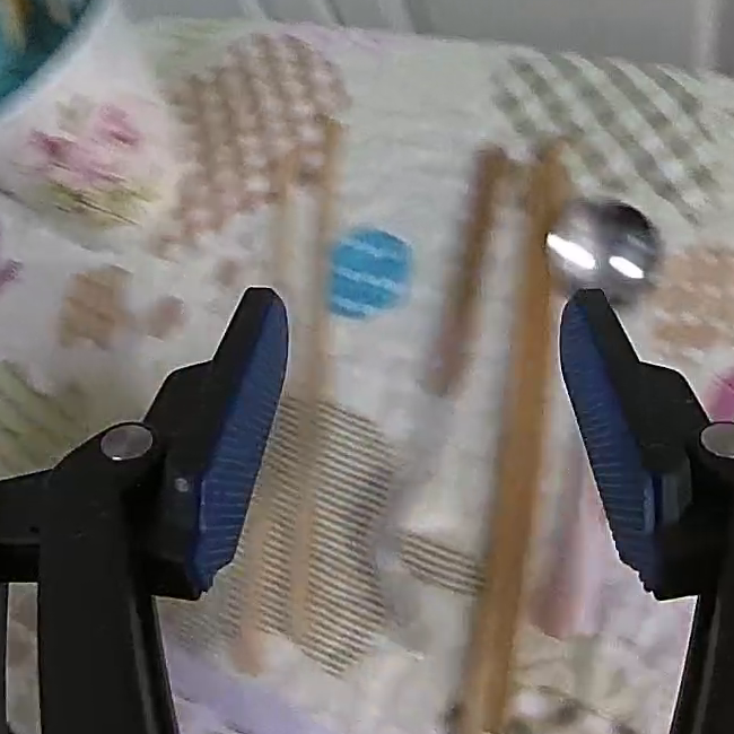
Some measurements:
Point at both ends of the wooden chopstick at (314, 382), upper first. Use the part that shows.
(335, 117) and (301, 644)
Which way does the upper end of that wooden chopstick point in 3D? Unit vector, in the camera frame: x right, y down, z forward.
x=0.03, y=-0.93, z=0.36
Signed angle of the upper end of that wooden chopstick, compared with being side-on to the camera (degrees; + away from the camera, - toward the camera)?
22
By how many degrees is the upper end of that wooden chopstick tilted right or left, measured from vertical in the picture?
4° right
